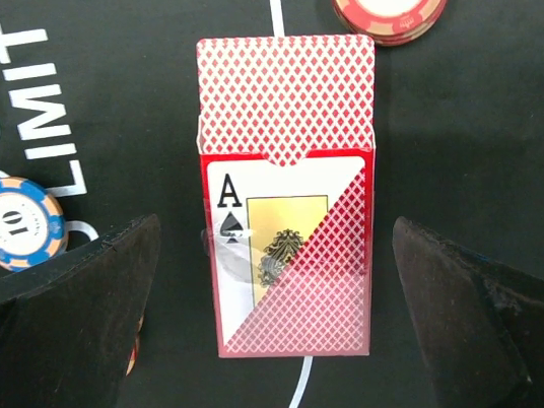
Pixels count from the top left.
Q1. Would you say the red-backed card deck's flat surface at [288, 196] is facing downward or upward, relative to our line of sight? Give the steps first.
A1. Normal (right, down, forward): [-0.06, 0.29, -0.96]
Result: Down.

